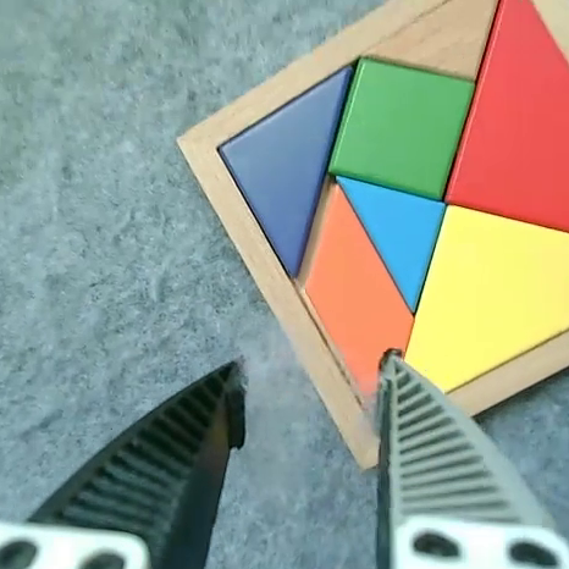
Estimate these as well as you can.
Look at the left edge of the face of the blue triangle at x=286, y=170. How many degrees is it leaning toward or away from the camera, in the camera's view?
away by 8 deg
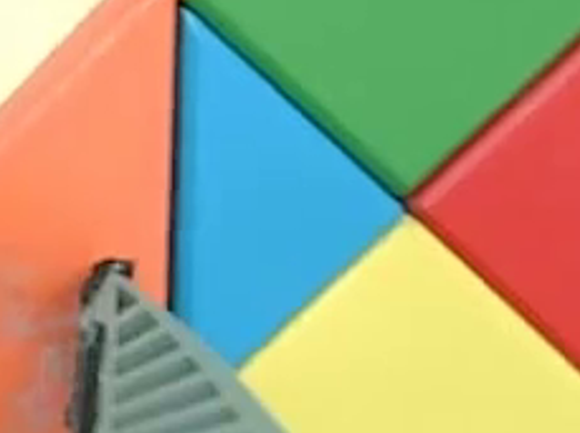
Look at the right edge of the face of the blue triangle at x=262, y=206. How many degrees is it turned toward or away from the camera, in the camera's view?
away by 21 deg
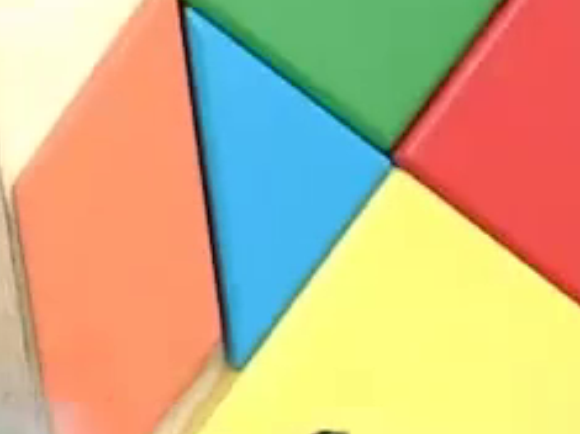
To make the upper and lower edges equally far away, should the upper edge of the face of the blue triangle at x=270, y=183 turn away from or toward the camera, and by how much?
turn it away from the camera by 2 deg
